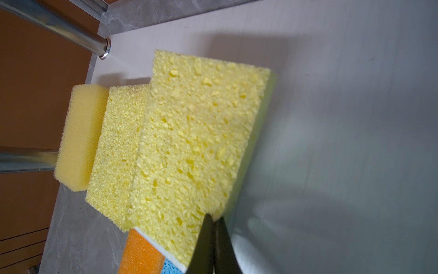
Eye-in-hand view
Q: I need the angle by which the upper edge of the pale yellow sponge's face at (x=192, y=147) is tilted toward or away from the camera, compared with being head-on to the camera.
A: 4 deg toward
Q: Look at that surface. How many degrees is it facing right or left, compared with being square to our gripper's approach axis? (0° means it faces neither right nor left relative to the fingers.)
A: 29 deg left
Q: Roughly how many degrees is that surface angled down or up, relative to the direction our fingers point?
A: 28 deg up
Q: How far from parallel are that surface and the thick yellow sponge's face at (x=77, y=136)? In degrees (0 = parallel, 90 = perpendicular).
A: 7 deg
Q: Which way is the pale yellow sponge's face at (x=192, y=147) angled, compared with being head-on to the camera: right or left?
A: Left
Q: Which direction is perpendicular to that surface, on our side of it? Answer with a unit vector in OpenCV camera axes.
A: (-0.40, 0.00, -0.91)
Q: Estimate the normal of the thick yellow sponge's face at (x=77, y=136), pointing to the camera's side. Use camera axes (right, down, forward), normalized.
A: (-0.43, -0.11, -0.89)
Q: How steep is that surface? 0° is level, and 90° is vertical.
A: 2 deg
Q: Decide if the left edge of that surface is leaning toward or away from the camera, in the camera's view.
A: Away
